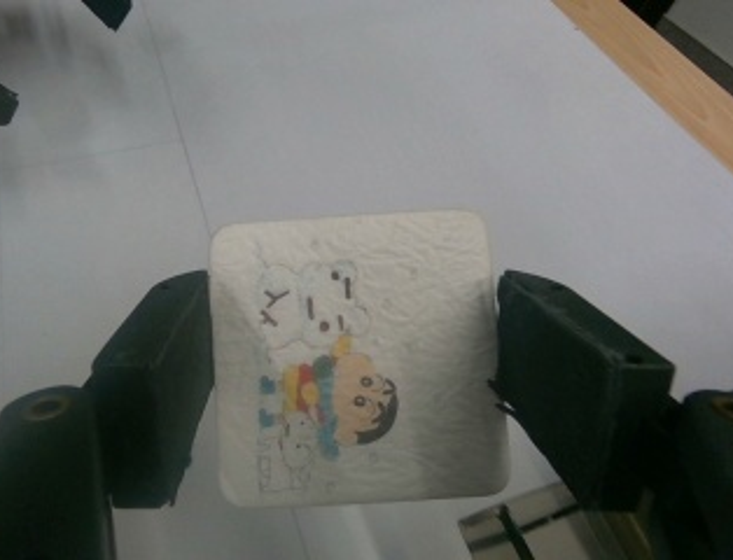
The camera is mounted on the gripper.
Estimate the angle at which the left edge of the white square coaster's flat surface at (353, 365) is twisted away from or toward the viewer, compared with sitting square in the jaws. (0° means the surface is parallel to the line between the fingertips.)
away by 1°
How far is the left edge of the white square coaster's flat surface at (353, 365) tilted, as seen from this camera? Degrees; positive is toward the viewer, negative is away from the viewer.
5
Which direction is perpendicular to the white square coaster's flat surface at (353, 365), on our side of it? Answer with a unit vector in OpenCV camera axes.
(0.10, -0.17, -0.98)
